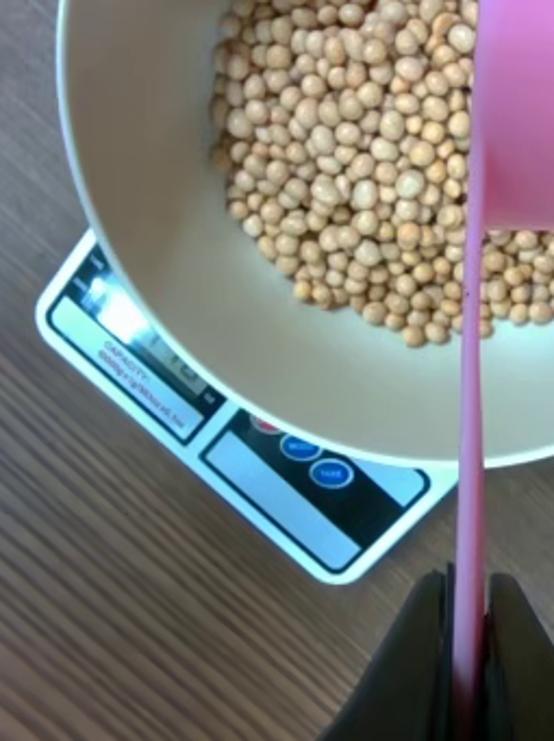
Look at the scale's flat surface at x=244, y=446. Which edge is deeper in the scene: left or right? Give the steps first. Normal (right, down, forward): x=-0.36, y=0.27, z=-0.89
Result: left
